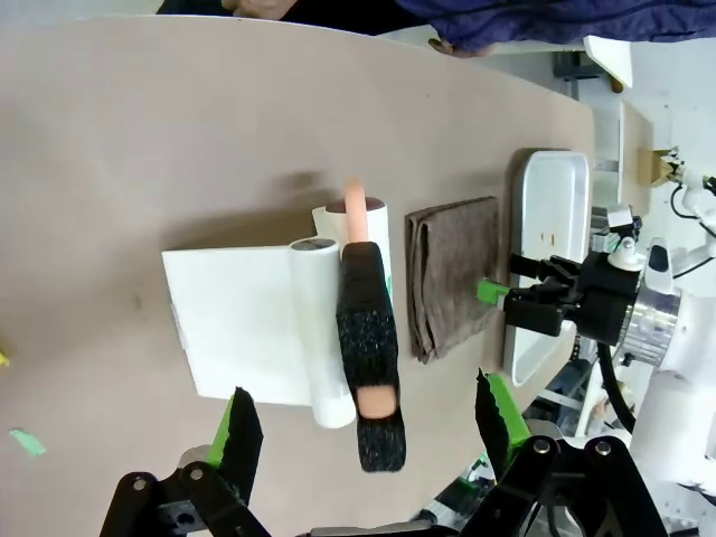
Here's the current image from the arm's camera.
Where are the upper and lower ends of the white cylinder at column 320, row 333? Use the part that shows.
column 311, row 238 and column 331, row 428

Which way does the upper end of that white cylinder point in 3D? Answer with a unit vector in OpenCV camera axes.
[-0.05, -0.95, -0.31]

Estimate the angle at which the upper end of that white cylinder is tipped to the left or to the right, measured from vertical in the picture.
6° to the left

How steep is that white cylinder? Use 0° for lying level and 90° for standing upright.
1°

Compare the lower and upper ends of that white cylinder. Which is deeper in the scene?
the lower end

